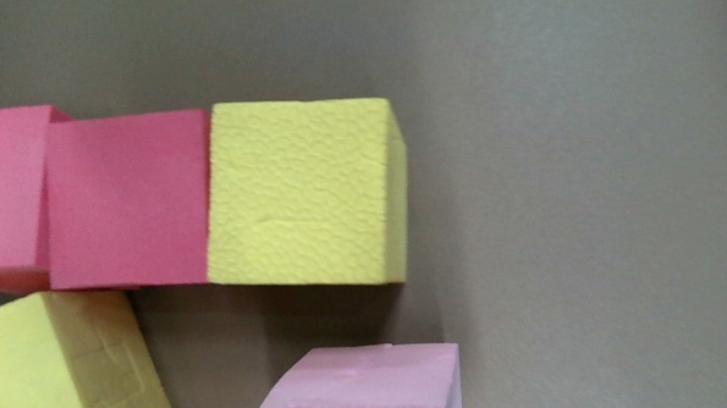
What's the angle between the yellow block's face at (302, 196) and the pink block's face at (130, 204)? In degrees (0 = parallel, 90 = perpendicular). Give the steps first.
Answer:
Normal (right, down, forward): (-0.18, -0.17, -0.97)
Other normal: (-0.17, -0.20, -0.97)
Result: 2 deg
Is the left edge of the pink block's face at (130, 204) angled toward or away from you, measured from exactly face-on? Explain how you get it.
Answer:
Normal (right, down, forward): (-0.17, -0.20, -0.97)
Result: away from me
